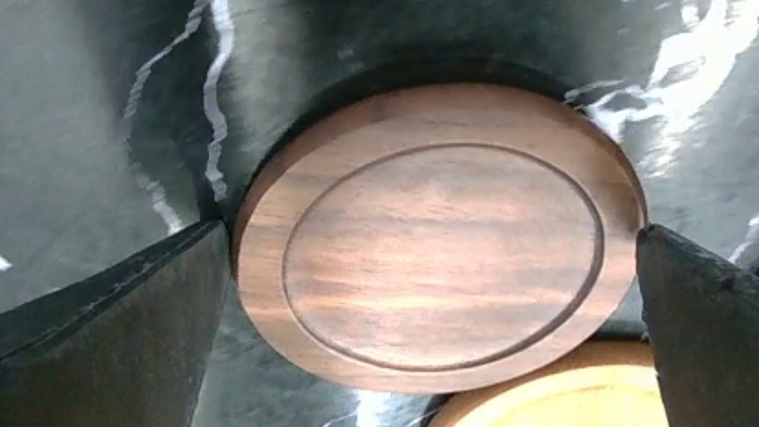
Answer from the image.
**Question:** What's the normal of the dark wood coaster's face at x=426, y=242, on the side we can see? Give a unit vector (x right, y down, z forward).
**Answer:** x=0.04, y=0.66, z=-0.75

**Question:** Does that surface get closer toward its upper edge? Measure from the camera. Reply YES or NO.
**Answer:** YES

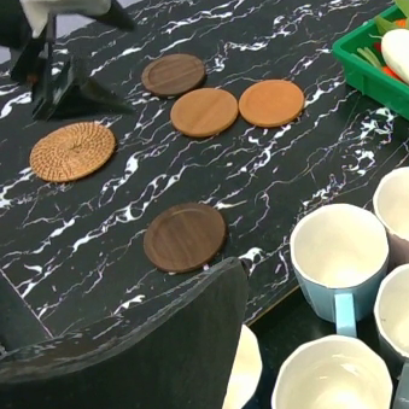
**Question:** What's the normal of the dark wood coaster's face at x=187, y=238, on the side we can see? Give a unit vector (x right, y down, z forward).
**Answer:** x=-0.29, y=-0.58, z=-0.76

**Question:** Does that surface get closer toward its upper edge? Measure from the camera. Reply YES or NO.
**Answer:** NO

